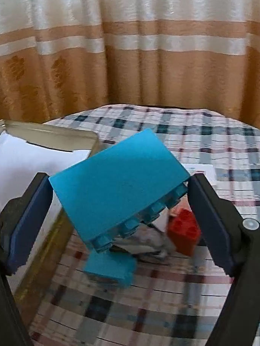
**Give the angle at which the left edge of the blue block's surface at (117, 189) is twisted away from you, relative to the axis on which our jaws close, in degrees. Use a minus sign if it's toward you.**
0

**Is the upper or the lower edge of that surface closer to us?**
Lower

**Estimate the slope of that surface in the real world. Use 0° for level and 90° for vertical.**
20°

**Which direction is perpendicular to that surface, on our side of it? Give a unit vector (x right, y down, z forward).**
(0.05, -0.45, -0.89)

